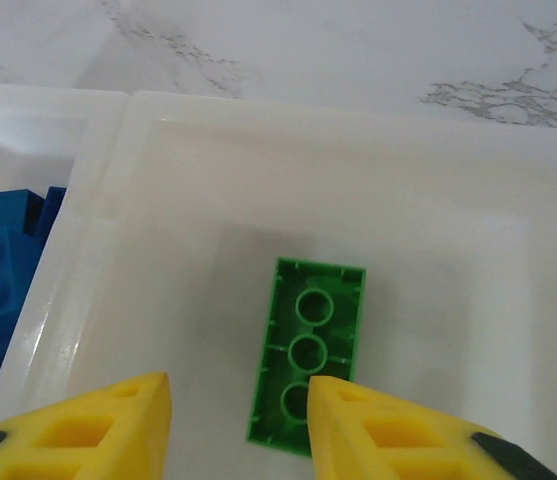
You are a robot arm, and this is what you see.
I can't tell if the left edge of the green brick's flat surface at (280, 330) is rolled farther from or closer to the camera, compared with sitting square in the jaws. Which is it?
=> Farther
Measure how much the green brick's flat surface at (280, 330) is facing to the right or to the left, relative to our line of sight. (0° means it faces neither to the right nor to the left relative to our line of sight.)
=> Left by 4°
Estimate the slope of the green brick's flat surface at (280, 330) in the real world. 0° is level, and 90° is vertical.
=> 2°
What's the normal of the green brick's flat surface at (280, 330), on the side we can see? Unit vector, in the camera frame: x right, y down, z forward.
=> (-0.07, -0.27, -0.96)
